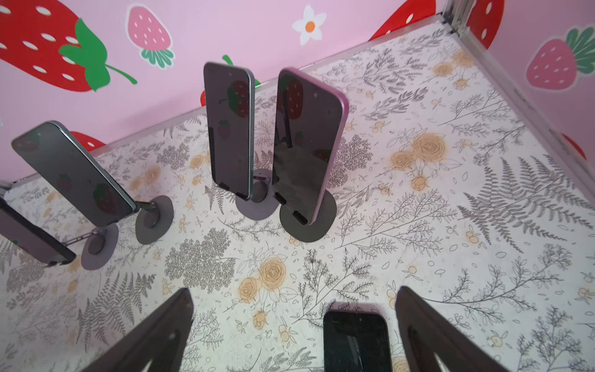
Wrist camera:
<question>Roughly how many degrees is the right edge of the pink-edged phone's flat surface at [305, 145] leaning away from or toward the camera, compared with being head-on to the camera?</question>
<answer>46 deg toward the camera</answer>
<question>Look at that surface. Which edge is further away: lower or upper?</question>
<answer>the lower edge</answer>
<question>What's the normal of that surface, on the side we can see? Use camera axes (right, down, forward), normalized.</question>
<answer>[-0.70, 0.45, -0.56]</answer>
